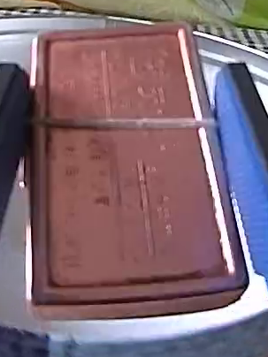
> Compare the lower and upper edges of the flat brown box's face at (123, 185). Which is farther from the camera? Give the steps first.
Normal (right, down, forward): [0.00, -0.49, -0.87]
Result: upper
